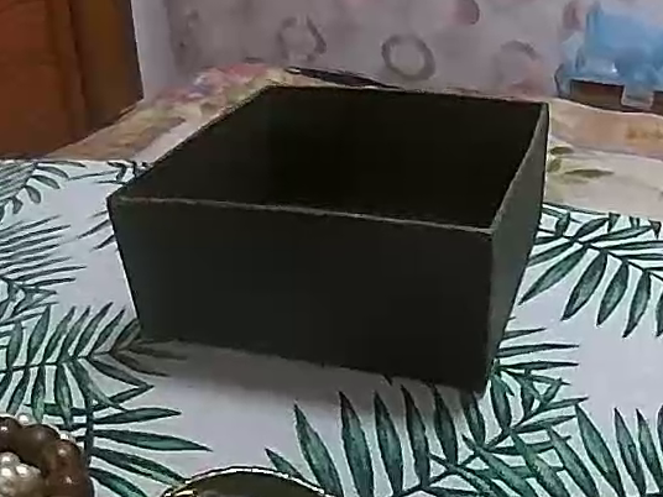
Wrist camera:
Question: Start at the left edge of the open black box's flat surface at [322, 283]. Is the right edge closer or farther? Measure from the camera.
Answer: closer

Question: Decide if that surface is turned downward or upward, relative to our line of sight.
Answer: down

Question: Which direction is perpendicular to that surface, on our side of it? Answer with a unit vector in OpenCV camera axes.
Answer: x=-0.34, y=0.48, z=-0.80

